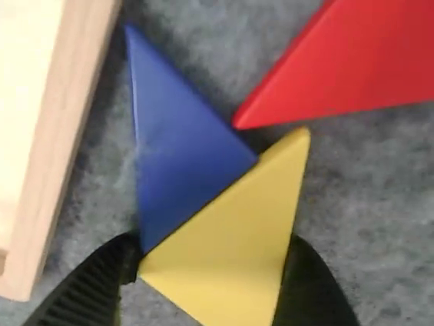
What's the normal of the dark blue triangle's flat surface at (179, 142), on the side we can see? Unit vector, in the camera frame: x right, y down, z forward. [0.02, 0.43, -0.90]
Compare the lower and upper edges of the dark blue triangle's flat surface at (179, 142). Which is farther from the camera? Lower.
